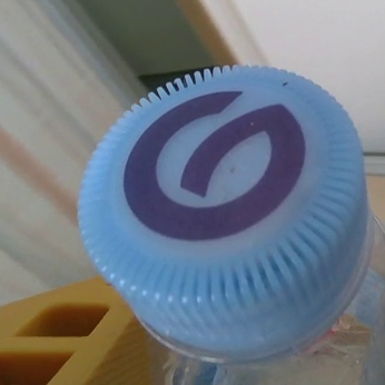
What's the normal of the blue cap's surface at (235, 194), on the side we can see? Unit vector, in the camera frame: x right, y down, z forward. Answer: [-0.29, -0.51, -0.81]
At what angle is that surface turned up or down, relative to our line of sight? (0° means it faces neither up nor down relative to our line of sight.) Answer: Up by 31 deg
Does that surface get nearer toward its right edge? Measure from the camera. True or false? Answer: True
